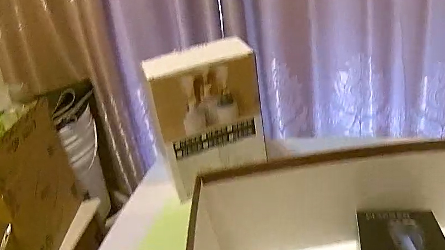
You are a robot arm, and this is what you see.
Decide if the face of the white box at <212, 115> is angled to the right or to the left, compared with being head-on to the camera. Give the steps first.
Normal (right, down, forward): (0.26, 0.33, -0.91)
Result: Right
